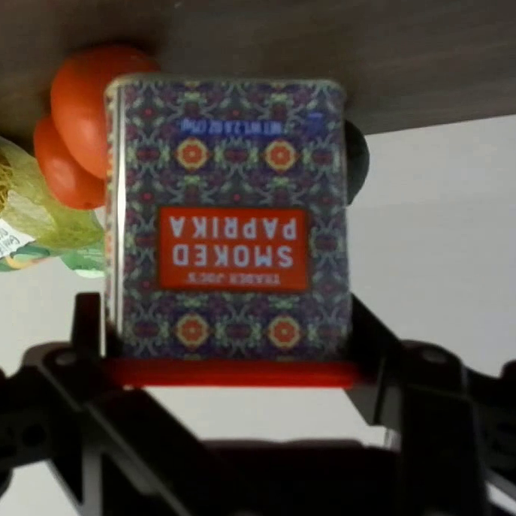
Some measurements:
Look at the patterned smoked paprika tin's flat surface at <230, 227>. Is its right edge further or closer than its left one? further
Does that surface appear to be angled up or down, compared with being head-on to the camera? up
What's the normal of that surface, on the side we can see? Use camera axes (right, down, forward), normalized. [0.26, -0.13, -0.96]
